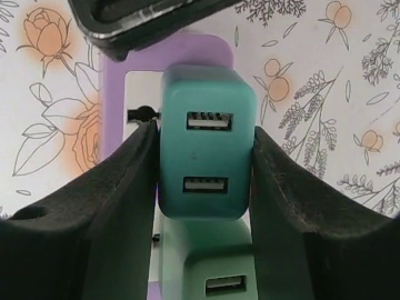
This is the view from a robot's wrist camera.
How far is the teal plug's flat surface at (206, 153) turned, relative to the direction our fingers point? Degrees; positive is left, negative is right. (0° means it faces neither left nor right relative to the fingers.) -6
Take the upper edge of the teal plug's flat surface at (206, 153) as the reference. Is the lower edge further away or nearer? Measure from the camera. Further away
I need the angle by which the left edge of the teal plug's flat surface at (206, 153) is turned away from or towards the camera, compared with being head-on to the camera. Towards the camera by 4 deg
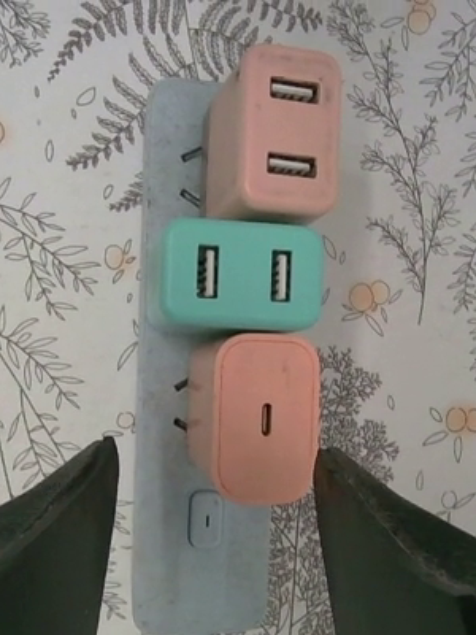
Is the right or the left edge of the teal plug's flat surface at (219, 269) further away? The right edge
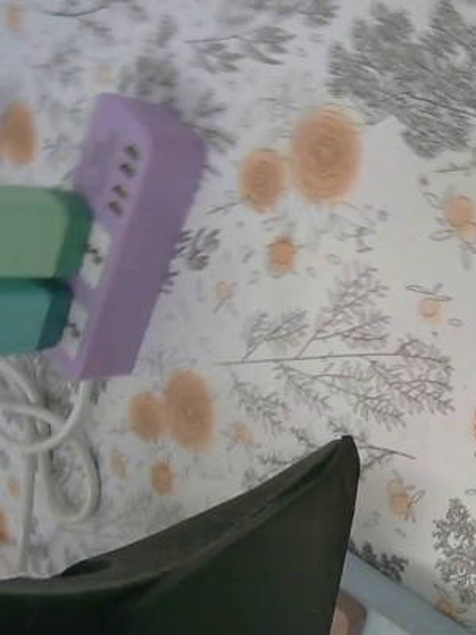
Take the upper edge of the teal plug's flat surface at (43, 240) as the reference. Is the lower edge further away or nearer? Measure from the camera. Further away
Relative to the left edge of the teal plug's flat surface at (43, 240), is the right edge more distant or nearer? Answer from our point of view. More distant
